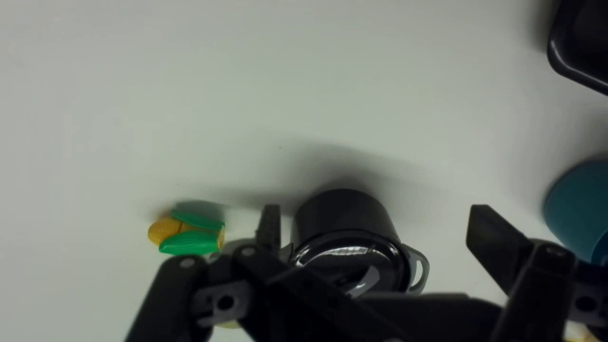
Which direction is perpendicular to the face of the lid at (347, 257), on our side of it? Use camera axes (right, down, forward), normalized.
[0.11, 0.29, -0.95]
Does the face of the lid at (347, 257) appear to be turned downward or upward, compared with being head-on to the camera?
Downward.
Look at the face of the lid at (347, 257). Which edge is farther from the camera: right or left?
The right edge.
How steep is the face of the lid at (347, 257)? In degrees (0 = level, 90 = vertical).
13 deg.
